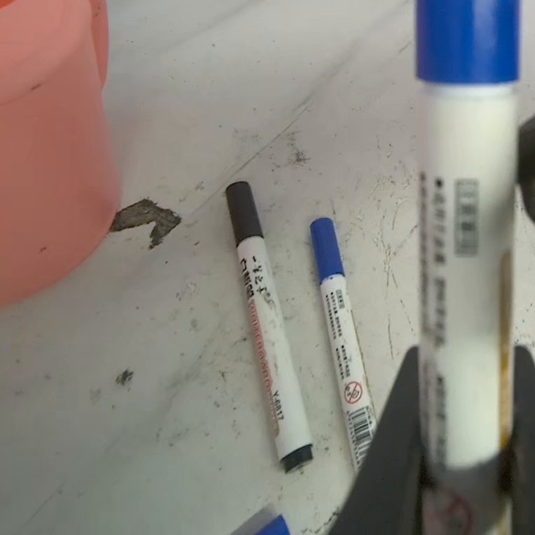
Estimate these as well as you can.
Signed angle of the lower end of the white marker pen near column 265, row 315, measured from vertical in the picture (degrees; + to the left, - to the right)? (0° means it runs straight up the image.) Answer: -13
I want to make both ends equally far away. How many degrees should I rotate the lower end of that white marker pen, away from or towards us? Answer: turn it 22° away from us
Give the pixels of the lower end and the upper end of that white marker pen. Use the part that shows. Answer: column 299, row 467 and column 235, row 182
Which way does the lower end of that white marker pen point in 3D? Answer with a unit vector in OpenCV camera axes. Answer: x=0.26, y=0.87, z=-0.42
